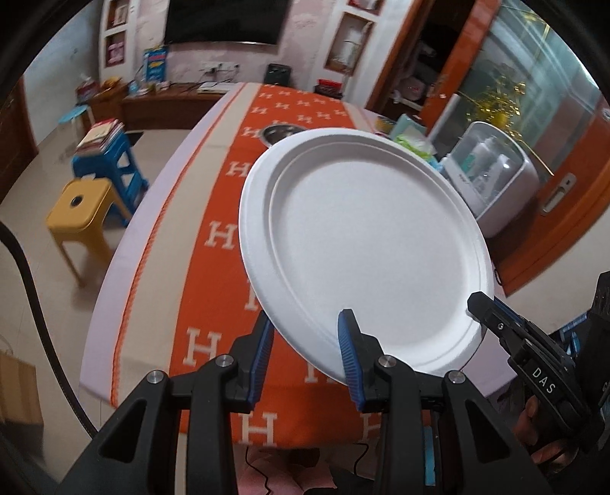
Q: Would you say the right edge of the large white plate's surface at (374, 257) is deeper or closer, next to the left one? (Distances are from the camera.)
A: Deeper
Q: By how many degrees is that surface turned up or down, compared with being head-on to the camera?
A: Up by 28°
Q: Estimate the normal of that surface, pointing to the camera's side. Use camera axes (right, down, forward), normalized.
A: x=0.23, y=-0.45, z=-0.86
